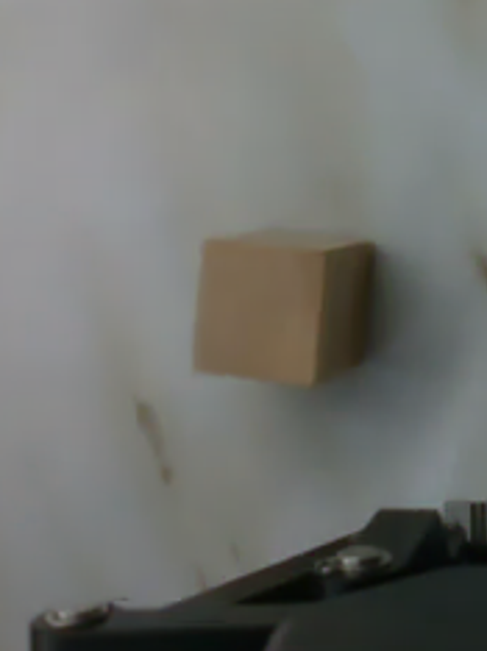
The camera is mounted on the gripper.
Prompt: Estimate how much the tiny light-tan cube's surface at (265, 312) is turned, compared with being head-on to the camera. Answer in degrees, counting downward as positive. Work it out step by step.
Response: Normal (right, down, forward): (-0.41, 0.12, -0.91)
Result: 7

